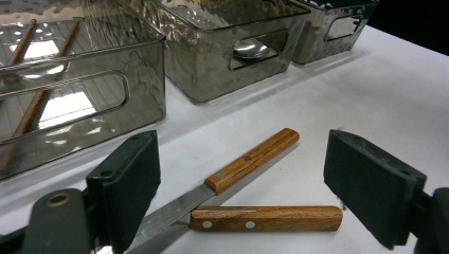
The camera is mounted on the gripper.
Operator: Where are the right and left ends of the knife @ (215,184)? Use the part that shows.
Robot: (296,130) and (123,244)
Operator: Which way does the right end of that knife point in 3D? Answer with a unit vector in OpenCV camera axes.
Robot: x=0.75, y=-0.38, z=0.54
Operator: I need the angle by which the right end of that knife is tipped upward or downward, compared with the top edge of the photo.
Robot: up by 33 degrees
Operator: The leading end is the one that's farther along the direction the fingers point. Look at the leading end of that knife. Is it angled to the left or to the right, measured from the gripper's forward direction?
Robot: right
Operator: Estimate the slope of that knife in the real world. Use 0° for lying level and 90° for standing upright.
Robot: 0 degrees
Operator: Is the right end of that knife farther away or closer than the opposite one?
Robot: farther away
